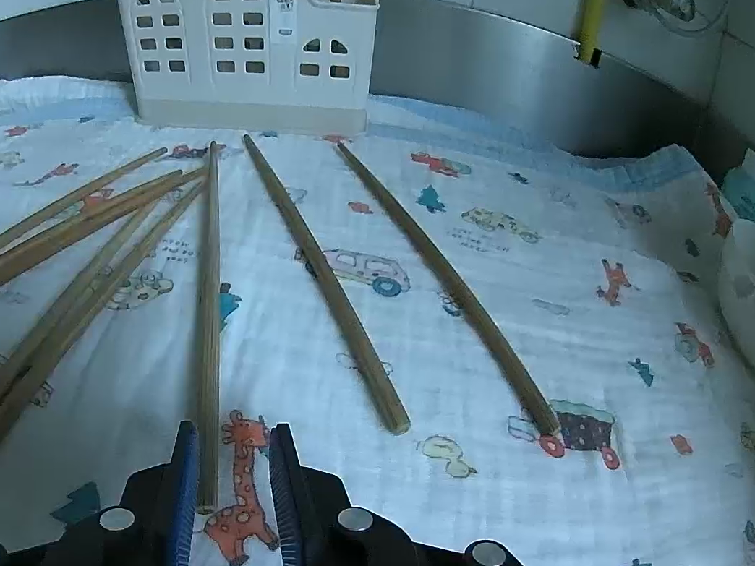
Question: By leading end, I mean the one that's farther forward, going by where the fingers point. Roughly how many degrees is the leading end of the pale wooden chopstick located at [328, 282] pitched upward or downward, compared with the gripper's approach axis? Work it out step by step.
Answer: Ends: upper [243, 135]; lower [403, 433]
Axis, lower to upper (right, down, forward): [-0.42, -0.66, 0.63]
Fingers: [-0.32, -0.17, 0.93]
Result: Upward by 32°

